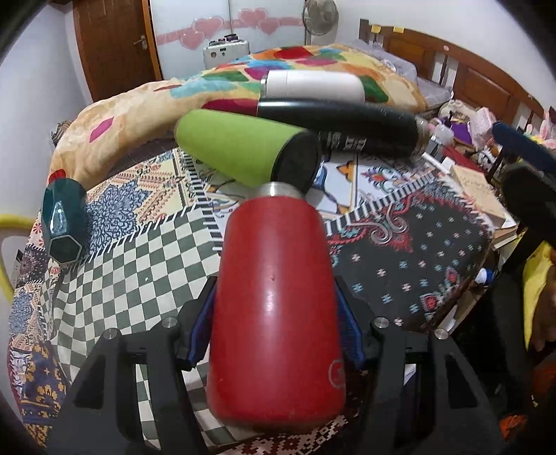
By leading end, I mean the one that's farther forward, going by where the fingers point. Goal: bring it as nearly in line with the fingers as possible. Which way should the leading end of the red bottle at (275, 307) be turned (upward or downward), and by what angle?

turn it 32 degrees downward

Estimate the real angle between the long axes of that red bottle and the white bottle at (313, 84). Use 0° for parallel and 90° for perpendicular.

85 degrees

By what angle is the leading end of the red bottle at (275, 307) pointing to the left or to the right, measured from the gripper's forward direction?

2 degrees to the right

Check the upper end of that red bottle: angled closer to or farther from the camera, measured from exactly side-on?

farther from the camera

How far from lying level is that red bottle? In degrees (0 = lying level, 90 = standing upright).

3 degrees

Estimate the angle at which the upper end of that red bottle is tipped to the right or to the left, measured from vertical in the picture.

2 degrees to the right

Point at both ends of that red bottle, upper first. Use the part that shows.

(279, 182) and (271, 429)

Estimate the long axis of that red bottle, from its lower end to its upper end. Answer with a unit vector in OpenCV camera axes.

(0.02, -0.74, 0.68)

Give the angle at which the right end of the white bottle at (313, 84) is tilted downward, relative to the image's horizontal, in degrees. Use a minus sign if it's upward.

3

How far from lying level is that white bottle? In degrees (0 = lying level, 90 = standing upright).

1 degree

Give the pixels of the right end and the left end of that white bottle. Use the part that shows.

(365, 90) and (260, 84)

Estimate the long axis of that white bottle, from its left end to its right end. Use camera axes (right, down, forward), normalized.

(0.99, 0.06, -0.09)

